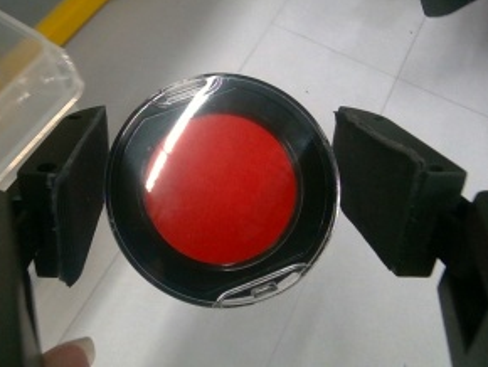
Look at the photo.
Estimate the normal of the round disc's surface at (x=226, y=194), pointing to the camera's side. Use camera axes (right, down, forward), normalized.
(0.14, -0.14, -0.98)
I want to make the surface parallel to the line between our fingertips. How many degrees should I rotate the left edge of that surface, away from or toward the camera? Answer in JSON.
{"turn": "away", "degrees": 1}
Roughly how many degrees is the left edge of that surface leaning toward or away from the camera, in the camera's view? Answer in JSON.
{"direction": "toward", "degrees": 5}
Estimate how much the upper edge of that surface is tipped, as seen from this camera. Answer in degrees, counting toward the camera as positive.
-6
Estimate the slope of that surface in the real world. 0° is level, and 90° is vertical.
13°
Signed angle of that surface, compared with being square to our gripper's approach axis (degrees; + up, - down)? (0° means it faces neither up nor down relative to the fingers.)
28
